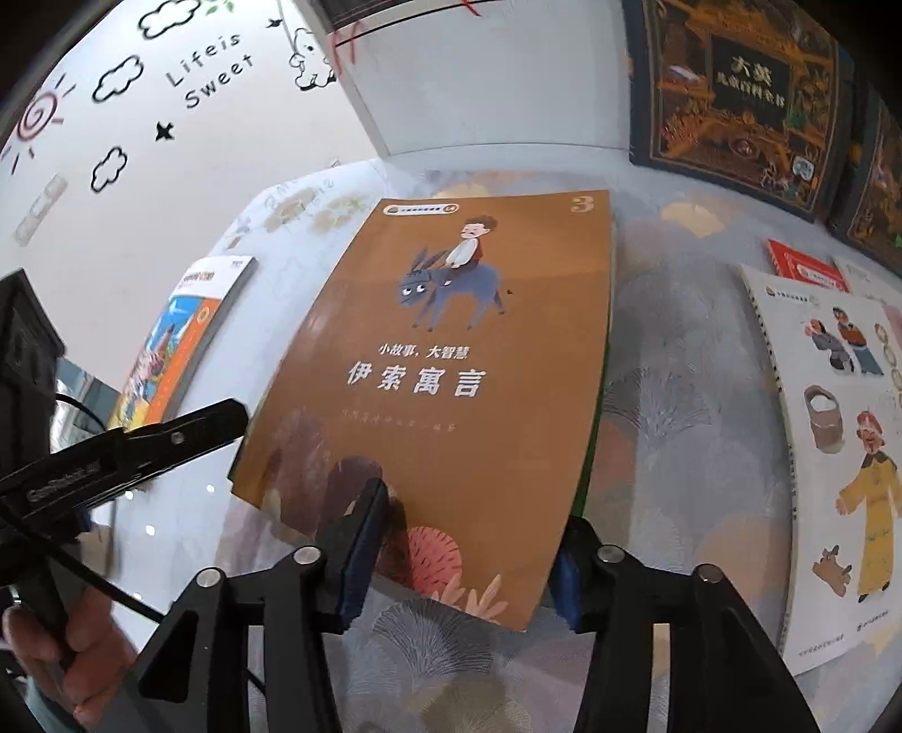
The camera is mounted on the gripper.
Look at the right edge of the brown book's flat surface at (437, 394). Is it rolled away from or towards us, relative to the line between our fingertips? towards
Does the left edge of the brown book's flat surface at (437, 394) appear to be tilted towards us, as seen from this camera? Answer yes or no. no
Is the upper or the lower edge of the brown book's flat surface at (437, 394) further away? upper
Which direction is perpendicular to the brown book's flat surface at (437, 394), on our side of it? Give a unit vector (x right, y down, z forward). x=-0.28, y=-0.50, z=-0.82
